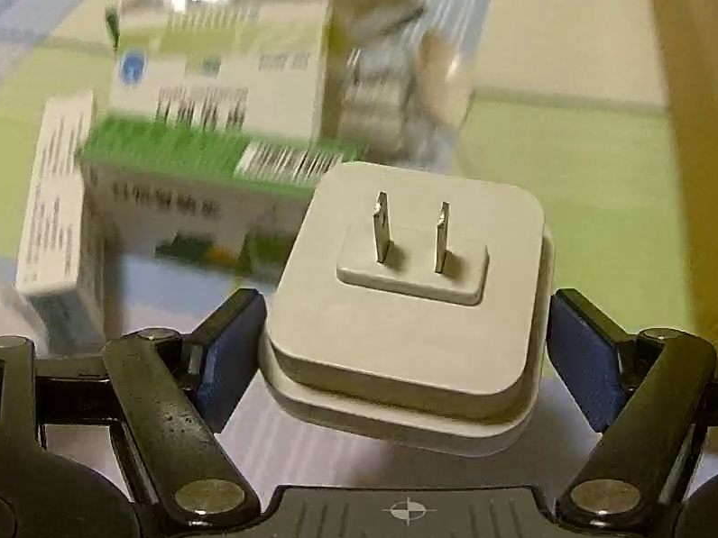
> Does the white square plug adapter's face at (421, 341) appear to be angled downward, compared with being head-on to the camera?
No.
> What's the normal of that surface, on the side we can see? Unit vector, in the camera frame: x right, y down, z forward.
x=-0.09, y=-0.61, z=-0.78
